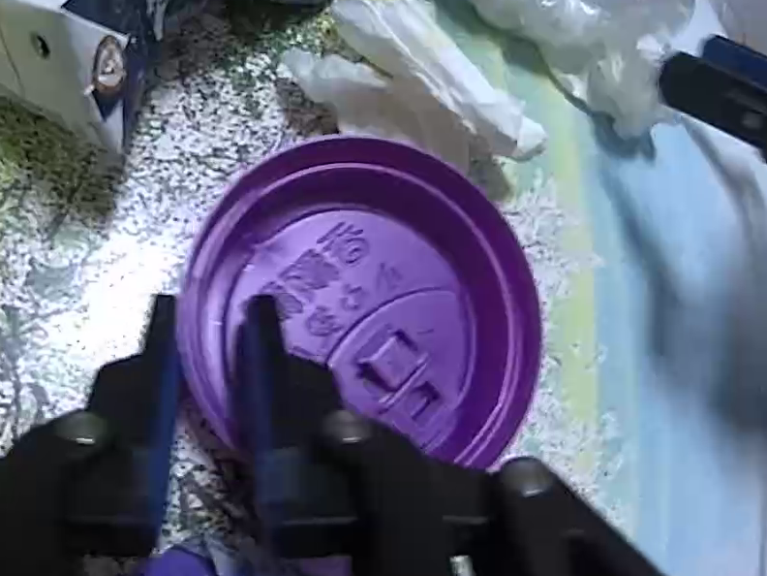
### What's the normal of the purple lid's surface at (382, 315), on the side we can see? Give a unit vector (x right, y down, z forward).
x=0.38, y=-0.21, z=-0.90

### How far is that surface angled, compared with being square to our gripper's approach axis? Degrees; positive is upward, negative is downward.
40

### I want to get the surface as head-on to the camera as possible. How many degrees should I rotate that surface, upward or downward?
turn it 10° down

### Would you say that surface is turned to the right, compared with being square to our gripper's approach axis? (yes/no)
yes

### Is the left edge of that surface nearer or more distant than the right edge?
nearer

